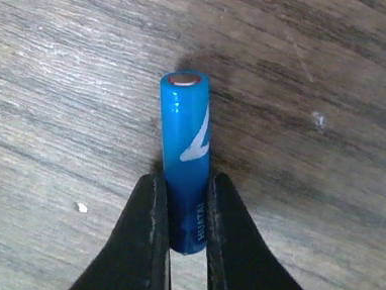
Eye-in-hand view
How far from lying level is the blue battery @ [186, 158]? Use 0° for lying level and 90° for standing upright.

1°

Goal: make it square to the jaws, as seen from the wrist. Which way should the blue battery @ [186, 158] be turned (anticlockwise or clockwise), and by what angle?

0°

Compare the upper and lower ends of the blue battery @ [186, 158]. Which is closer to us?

upper

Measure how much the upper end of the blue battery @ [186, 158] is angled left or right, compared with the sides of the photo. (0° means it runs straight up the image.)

1° left

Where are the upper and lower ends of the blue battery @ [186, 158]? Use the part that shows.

[185, 71] and [188, 254]

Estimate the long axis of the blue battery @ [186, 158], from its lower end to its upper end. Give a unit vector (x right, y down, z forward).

(-0.01, -0.86, -0.52)

